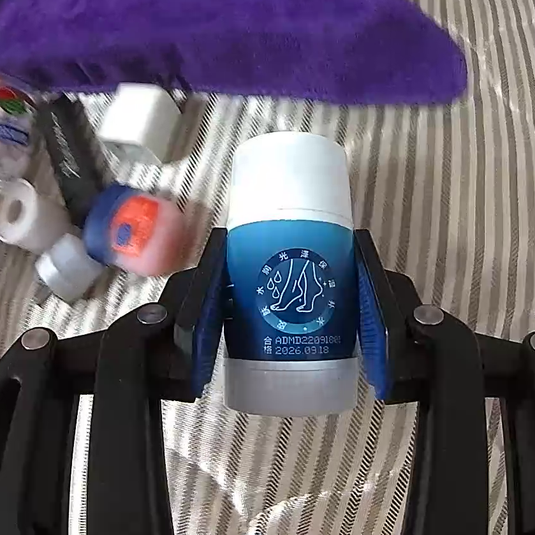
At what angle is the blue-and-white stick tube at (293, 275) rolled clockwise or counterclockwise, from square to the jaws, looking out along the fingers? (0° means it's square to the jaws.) 1 deg clockwise
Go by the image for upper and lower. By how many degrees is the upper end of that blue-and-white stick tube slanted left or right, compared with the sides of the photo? 1 deg right
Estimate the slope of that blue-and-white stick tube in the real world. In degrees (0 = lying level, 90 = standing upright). 1 deg
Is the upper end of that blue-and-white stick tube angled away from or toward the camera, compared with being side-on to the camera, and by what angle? 7 deg away
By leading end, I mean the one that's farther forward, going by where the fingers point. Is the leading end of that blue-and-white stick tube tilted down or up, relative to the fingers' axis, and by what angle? 49 deg up
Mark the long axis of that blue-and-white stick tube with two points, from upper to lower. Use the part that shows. (295, 132) and (291, 416)
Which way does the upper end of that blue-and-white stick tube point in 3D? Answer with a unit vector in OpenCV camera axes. (0.03, -0.99, 0.13)
